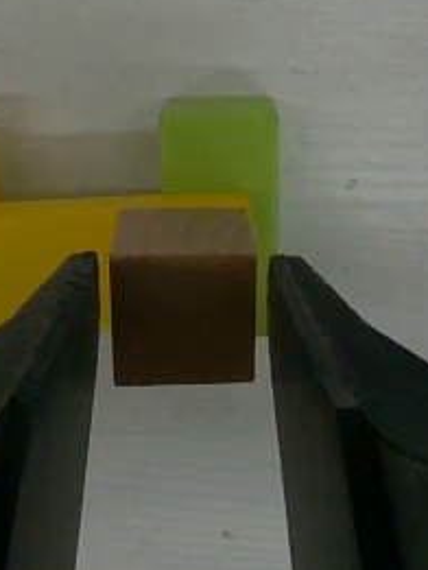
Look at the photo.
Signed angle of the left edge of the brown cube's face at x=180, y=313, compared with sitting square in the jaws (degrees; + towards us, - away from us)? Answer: 1
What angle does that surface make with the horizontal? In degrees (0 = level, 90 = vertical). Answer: 0°
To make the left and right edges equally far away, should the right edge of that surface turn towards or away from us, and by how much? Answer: 0°
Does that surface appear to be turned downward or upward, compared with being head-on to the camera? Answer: down
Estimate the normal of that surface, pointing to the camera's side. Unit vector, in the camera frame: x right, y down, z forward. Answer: (0.04, 0.35, -0.94)
